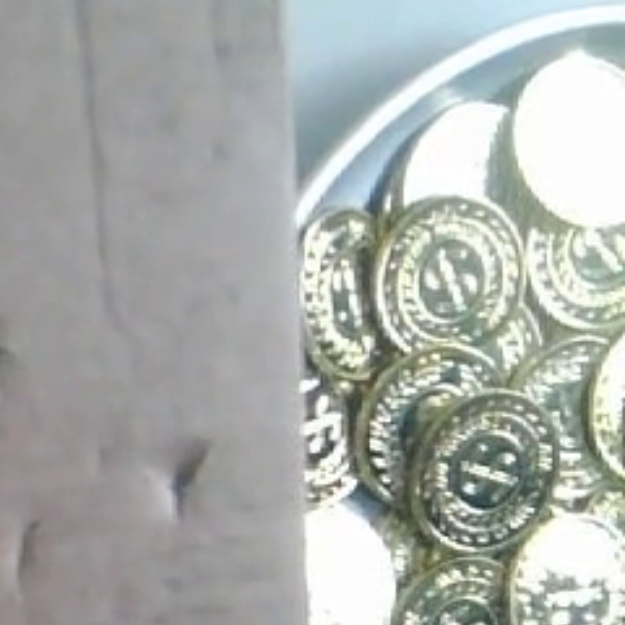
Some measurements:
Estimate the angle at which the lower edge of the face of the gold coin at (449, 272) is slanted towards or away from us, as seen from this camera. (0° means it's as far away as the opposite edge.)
towards us by 4 deg
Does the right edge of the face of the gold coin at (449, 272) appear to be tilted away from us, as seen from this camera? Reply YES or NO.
YES
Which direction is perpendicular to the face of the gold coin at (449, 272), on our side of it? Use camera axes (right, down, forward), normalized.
x=0.61, y=-0.04, z=-0.79
